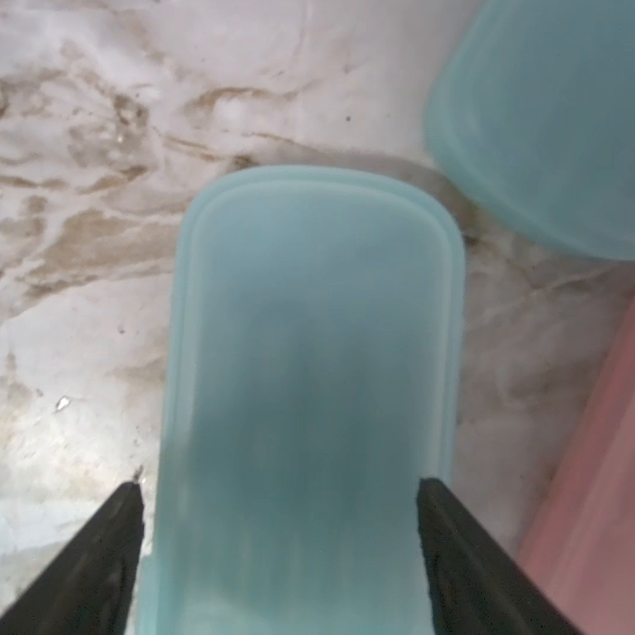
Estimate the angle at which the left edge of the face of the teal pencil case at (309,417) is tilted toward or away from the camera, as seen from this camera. 5 deg toward the camera
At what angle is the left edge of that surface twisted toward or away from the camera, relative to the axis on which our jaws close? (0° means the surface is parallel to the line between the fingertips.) 1 deg toward the camera
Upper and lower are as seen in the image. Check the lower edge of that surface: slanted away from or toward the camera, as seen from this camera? Away from the camera
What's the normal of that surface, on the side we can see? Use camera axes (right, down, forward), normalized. [0.10, 0.09, -0.99]
